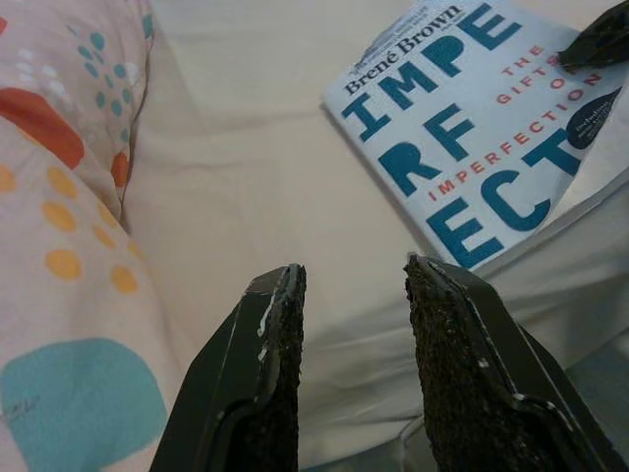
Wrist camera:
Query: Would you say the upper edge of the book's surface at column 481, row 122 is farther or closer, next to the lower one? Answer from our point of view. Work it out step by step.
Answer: Normal (right, down, forward): [-0.38, -0.40, -0.84]
Result: farther
